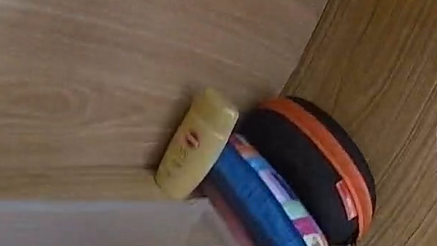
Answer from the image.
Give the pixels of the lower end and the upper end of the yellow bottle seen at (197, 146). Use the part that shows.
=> (167, 195) and (224, 95)
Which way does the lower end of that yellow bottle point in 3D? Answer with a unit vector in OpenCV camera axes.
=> [-0.50, 0.82, 0.29]
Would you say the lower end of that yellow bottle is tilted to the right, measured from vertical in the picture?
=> nope
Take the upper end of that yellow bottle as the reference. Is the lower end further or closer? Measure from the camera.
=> further
